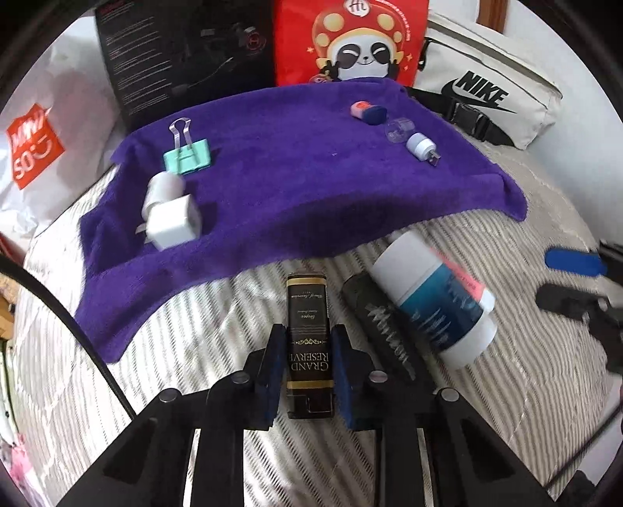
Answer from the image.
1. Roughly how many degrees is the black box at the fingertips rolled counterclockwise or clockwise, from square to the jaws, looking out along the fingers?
Counterclockwise by 5 degrees
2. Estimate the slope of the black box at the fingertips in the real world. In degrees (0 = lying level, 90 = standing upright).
4 degrees
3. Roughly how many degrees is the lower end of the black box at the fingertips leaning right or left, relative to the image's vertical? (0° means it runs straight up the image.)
Right by 4 degrees
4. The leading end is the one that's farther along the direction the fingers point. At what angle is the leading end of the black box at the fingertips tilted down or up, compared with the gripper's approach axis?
Up by 52 degrees
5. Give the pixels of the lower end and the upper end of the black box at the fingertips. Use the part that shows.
(313, 419) and (303, 273)
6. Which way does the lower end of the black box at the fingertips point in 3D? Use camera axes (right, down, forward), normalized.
x=0.08, y=0.89, z=-0.45
